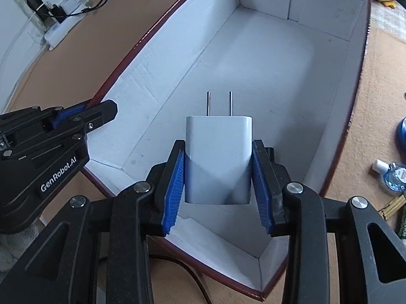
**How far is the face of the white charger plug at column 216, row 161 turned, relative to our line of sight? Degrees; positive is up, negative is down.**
-5

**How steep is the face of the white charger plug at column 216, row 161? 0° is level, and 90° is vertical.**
17 deg

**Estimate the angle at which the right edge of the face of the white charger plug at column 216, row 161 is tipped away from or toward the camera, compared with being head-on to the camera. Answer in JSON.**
{"direction": "toward", "degrees": 2}

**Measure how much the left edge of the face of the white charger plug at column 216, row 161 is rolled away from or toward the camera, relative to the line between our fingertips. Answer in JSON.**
{"direction": "away", "degrees": 2}

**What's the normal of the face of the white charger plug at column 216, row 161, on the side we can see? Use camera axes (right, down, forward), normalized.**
[-0.09, 0.04, -0.99]

